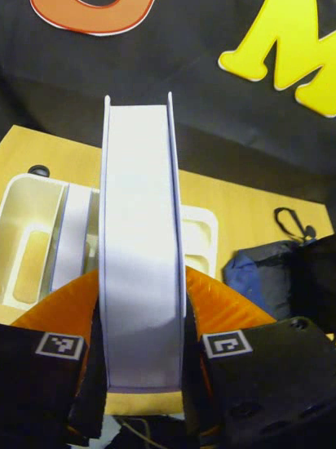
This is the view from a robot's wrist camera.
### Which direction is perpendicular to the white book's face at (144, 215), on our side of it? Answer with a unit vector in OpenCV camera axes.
(0.10, -0.12, -0.99)

